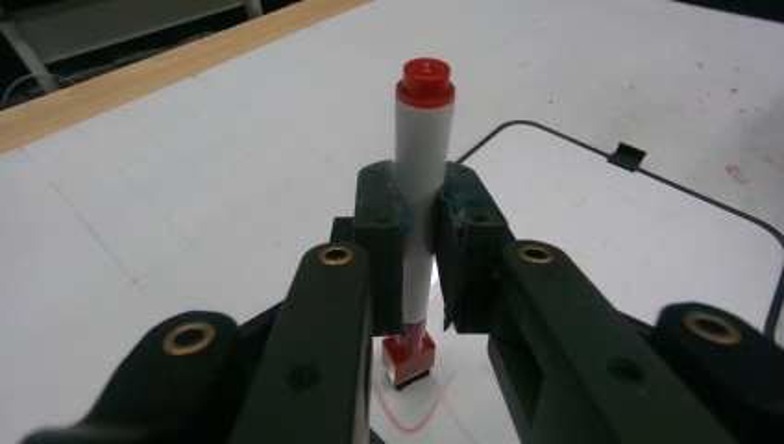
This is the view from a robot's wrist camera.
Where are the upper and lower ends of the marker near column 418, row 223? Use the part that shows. column 425, row 58 and column 411, row 388
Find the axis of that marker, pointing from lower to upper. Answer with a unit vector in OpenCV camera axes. x=0.00, y=-0.86, z=-0.51
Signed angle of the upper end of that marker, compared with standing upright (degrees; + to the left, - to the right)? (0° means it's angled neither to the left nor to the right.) 1
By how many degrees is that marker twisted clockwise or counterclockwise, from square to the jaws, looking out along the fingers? 0 degrees
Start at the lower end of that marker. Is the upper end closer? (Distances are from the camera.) yes
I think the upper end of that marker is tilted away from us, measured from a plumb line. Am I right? yes
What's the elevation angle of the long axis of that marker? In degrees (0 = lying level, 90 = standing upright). 73 degrees
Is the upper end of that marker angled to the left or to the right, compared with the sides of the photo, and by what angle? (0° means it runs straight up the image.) right by 2 degrees
